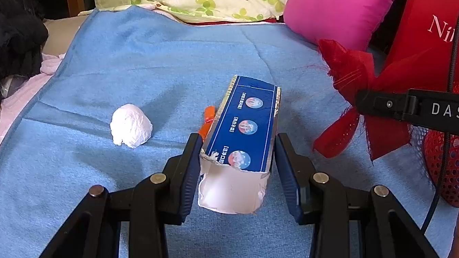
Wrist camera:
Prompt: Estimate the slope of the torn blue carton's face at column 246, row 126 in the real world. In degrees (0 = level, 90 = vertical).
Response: 3°

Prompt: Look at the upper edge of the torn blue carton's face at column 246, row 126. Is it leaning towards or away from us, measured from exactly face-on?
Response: Away from us

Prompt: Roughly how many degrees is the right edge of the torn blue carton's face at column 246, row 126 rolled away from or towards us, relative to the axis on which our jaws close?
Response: 3° away from us

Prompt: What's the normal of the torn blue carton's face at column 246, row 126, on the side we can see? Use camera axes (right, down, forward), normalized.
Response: (0.04, -0.66, -0.75)

